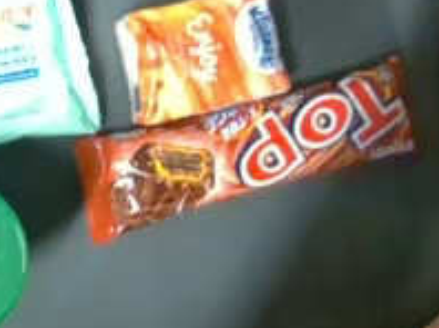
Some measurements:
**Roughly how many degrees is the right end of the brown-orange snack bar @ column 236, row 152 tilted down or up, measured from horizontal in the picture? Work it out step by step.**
Ends: right column 413, row 102; left column 80, row 196
Result: up by 16 deg

